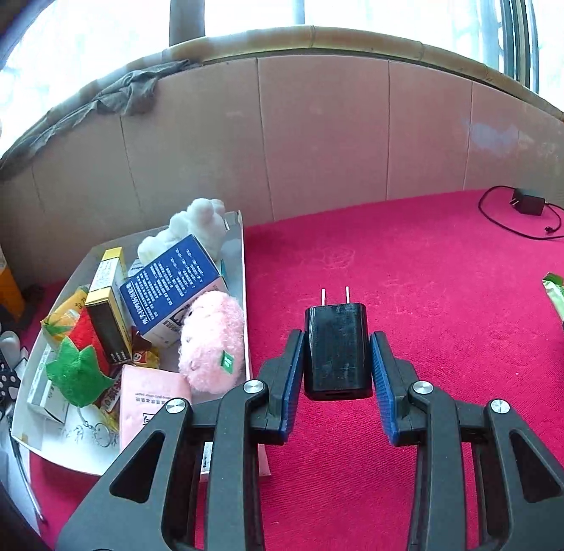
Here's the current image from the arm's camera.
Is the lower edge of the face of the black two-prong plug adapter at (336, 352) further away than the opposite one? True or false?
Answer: false
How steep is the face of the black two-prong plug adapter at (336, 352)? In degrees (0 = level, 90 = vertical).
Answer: 18°
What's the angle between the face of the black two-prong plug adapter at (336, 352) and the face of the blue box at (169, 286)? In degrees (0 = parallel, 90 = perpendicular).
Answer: 23°
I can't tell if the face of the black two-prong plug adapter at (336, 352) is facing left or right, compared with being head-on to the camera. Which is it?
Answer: left
